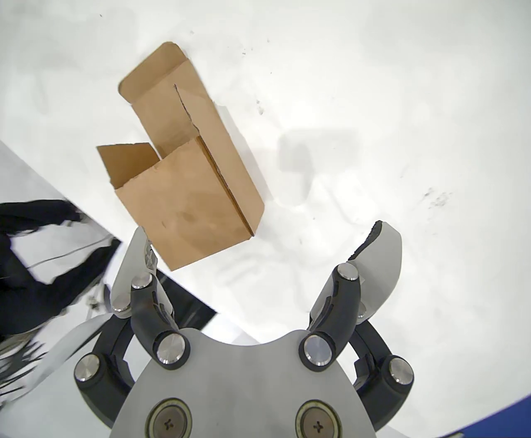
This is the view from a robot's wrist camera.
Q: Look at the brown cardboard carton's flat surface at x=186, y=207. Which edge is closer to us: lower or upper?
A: the upper edge
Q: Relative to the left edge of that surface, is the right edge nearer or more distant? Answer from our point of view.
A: nearer
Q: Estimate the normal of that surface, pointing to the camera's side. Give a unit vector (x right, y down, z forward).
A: [-0.10, 0.35, -0.93]
